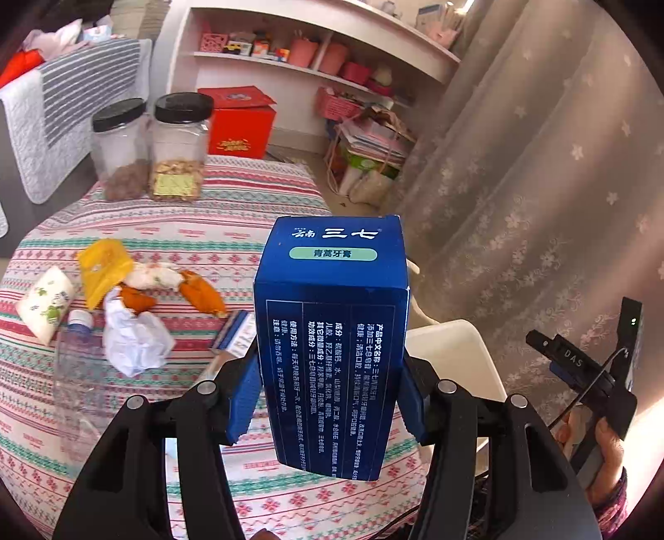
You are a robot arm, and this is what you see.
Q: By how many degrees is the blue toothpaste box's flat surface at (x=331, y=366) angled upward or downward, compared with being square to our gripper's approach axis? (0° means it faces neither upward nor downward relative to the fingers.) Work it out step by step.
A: Normal (right, down, forward): x=-0.14, y=0.16, z=-0.98
Fingers: x=-0.03, y=-0.25, z=0.97
Result: upward by 5°
